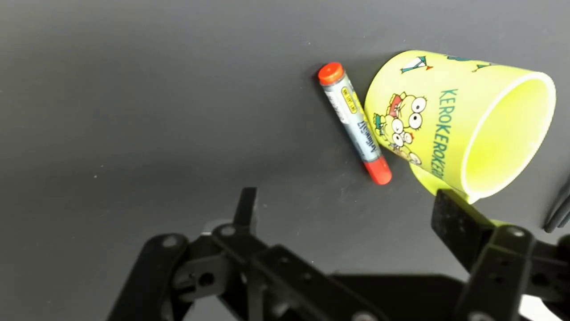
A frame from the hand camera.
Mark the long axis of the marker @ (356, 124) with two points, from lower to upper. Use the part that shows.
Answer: (385, 183) and (326, 64)
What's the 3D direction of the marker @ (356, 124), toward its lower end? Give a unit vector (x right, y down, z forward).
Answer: [0.48, 0.62, 0.62]
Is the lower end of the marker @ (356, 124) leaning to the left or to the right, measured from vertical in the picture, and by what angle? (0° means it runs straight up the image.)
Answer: 26° to the right
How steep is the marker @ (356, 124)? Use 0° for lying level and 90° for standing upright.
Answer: 1°
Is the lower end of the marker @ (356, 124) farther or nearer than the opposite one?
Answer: farther
